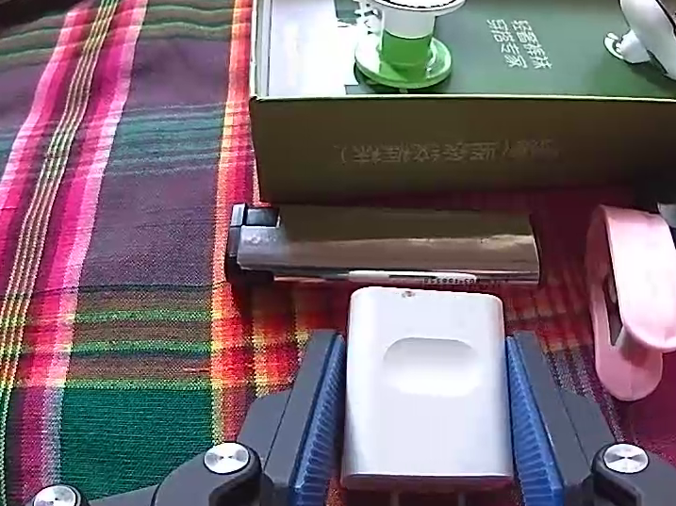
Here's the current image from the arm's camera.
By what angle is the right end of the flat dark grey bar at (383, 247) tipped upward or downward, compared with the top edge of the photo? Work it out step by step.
Ends: right (539, 247); left (227, 245)
Result: 0°.

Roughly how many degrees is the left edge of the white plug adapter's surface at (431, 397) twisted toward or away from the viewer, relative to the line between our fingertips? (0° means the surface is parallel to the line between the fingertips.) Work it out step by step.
Normal (right, down, forward): [-0.02, -0.50, -0.86]
Line between the fingertips: [0.99, 0.01, -0.13]
Result: Toward by 5°.

